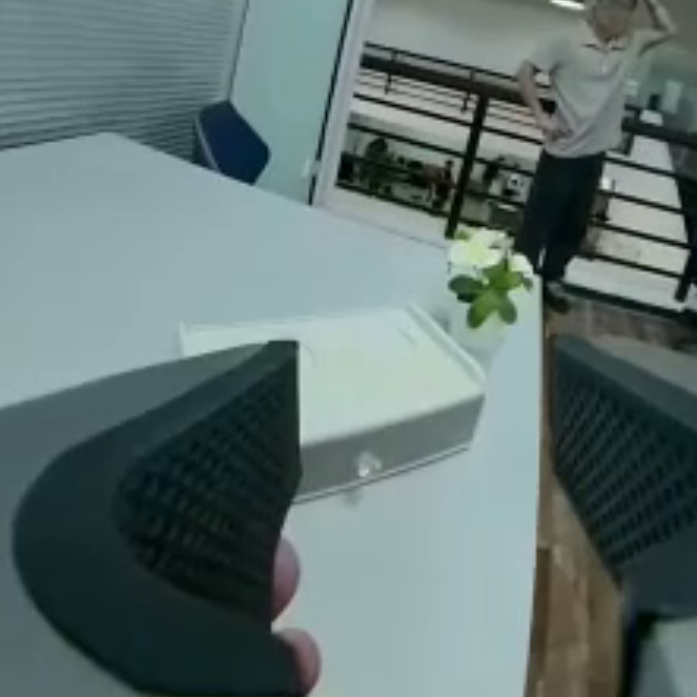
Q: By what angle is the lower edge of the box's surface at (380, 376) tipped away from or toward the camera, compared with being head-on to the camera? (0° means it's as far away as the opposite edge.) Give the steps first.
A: Normal (right, down, forward): [0.17, -0.76, -0.63]
Result: 48° toward
